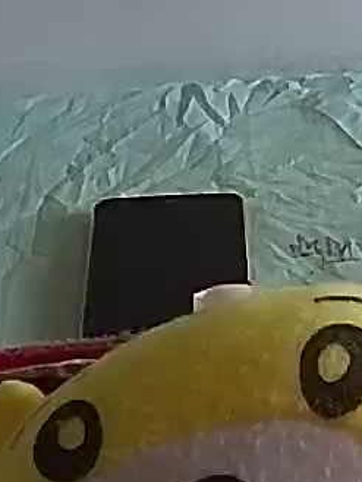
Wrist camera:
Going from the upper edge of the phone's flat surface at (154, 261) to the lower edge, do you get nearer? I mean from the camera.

yes

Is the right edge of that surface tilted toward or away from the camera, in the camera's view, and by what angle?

5° toward the camera

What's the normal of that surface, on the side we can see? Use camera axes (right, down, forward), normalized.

(-0.03, -0.80, -0.59)

